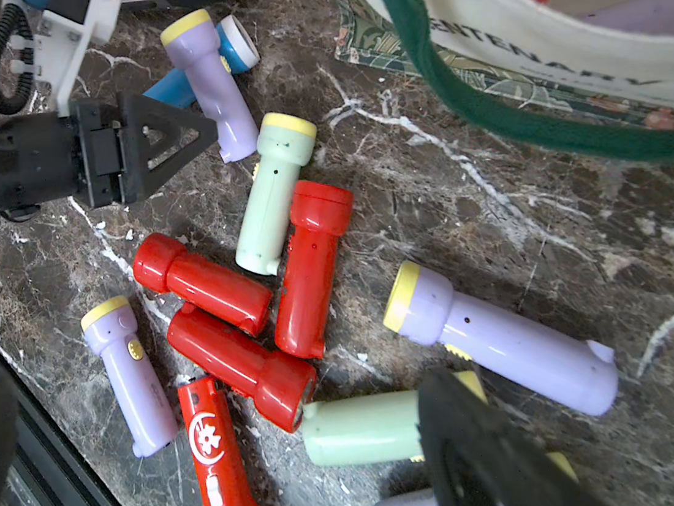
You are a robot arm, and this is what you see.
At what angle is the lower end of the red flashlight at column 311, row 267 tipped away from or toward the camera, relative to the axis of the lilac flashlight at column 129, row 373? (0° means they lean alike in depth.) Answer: away by 7°
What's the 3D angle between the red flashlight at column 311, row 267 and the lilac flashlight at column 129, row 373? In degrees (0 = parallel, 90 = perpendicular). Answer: 46°
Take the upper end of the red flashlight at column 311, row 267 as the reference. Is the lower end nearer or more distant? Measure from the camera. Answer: more distant
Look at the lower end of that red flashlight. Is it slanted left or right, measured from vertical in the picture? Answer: left
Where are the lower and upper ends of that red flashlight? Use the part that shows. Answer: column 294, row 356 and column 327, row 185
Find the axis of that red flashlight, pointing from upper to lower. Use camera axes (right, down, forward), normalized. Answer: x=-0.22, y=0.97, z=0.09
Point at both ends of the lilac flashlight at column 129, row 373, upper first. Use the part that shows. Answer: column 100, row 305 and column 162, row 448
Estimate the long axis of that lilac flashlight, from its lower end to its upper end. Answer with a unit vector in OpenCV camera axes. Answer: x=-0.54, y=-0.84, z=-0.03
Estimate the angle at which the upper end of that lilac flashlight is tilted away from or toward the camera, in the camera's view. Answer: 0°
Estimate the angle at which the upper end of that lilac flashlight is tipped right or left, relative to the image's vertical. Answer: left by 24°
